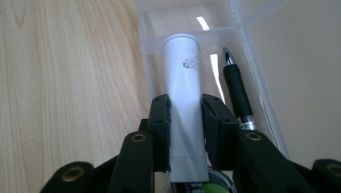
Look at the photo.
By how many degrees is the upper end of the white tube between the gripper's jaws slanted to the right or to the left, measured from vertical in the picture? 2° to the left.
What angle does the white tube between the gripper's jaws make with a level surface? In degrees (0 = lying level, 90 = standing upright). 1°.
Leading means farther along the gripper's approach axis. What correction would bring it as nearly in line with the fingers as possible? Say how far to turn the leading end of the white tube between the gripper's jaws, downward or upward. Turn it 58° downward.
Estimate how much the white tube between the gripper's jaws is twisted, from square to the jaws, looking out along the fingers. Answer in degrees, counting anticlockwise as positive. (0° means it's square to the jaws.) 2
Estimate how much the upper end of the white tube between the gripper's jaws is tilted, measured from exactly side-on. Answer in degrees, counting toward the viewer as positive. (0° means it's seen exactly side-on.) -12
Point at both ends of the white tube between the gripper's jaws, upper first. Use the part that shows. (182, 33) and (189, 182)
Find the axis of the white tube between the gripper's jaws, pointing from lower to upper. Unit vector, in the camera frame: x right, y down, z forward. [-0.02, -0.97, 0.24]
